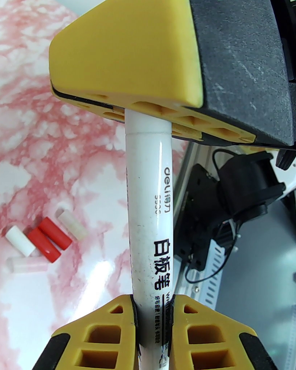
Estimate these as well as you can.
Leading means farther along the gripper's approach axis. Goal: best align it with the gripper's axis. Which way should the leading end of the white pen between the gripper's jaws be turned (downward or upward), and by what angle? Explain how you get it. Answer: Ends: upper (147, 108); lower (154, 369)
Axis, lower to upper (right, down, forward): [-0.02, -1.00, -0.09]
Fingers: [-0.03, -0.45, 0.89]
Result: turn it down by 68 degrees
